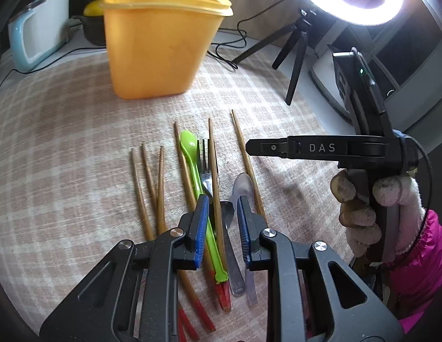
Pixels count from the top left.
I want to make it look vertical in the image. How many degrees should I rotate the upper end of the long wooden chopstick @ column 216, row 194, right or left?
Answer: turn it 5° right
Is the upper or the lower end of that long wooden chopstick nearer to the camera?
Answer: the lower end
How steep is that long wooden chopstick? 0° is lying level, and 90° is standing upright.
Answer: 2°
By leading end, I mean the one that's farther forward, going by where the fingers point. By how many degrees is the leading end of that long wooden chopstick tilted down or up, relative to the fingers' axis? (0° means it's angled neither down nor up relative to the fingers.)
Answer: 51° up
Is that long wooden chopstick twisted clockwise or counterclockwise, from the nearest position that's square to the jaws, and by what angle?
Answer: 7° counterclockwise
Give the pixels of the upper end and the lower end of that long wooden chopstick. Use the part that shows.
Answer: column 209, row 118 and column 223, row 270
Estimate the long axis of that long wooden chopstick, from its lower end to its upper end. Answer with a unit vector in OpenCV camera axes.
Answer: (-0.09, -0.94, 0.33)
